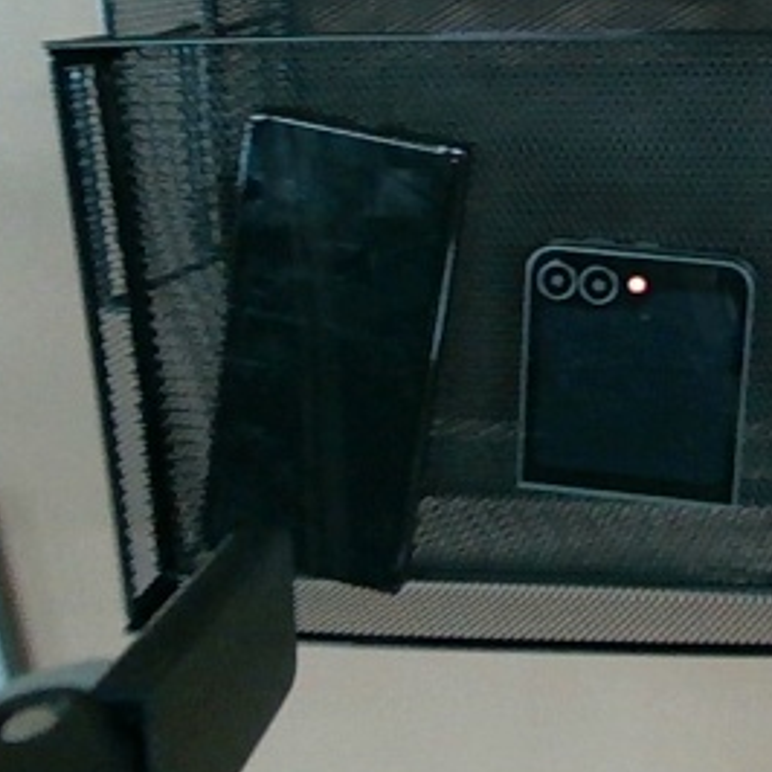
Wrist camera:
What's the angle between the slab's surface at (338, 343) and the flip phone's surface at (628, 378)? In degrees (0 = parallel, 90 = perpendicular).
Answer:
3°
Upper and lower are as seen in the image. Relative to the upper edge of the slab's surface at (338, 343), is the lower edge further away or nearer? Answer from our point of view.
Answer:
further away
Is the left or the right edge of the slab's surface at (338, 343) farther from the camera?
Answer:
the left edge
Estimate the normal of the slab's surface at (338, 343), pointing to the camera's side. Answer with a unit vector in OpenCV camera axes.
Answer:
x=-0.37, y=0.36, z=-0.85
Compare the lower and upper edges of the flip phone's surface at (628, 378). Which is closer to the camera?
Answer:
the upper edge
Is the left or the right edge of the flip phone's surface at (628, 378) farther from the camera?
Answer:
the left edge
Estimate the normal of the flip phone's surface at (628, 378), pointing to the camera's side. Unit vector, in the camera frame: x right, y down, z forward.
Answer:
x=-0.37, y=0.31, z=-0.88
